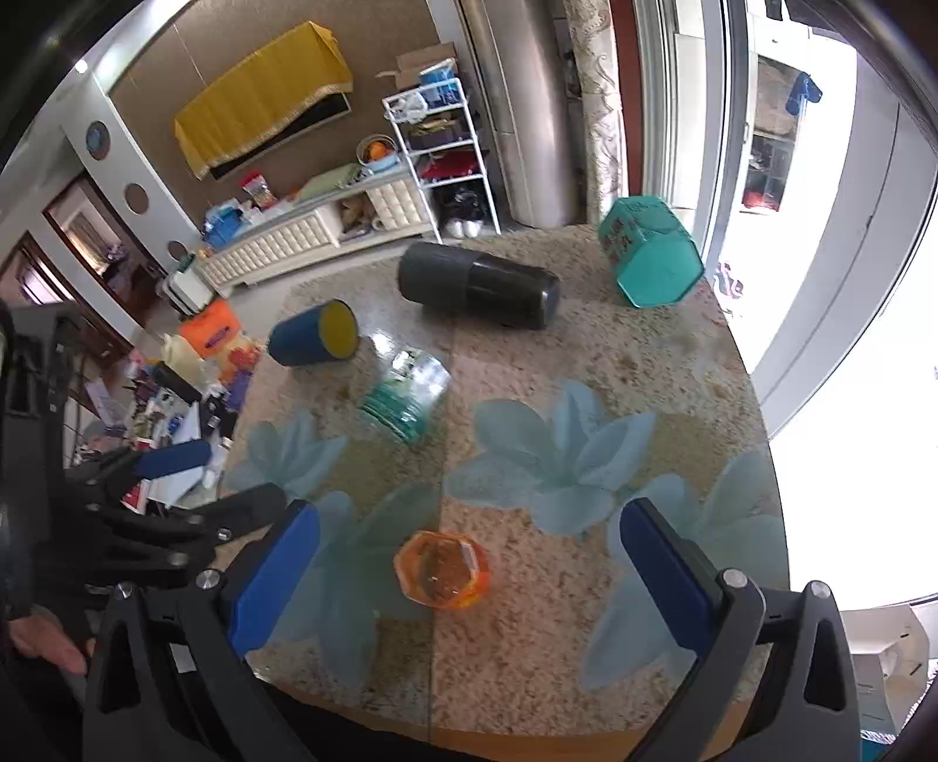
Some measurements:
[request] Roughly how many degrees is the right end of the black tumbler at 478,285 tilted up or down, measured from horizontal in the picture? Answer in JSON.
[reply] {"direction": "down", "degrees": 14}
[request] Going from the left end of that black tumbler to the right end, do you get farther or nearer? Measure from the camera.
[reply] Nearer
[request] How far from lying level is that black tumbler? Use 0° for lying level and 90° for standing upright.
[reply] 6 deg
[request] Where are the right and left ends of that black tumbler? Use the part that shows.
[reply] 557,307 and 398,267
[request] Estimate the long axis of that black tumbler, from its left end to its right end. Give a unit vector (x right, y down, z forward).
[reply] (0.88, 0.32, -0.34)
